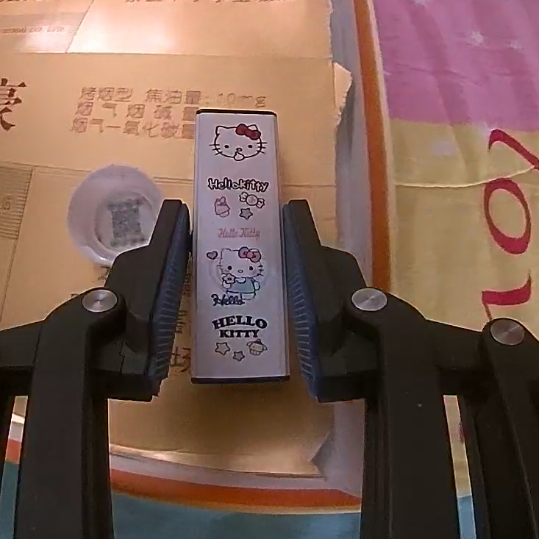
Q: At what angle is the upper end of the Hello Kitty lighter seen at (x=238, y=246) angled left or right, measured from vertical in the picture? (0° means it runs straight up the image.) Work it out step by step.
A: Ends: upper (x=229, y=108); lower (x=248, y=382)
Result: 4 deg left
